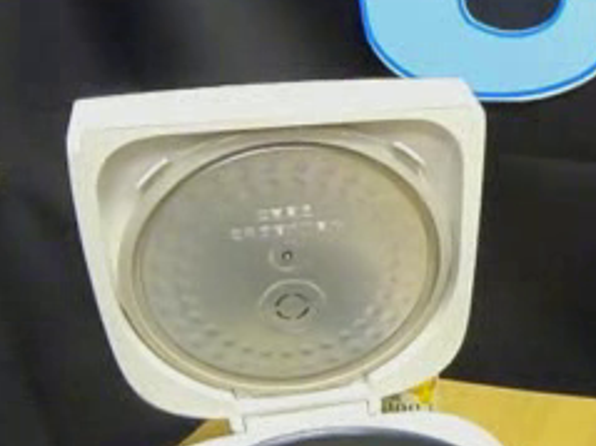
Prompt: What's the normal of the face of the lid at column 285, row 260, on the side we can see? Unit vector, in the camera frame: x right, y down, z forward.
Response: [0.16, 0.51, -0.85]

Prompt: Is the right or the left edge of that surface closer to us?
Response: the left edge

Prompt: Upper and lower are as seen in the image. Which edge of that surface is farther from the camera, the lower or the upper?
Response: the lower edge

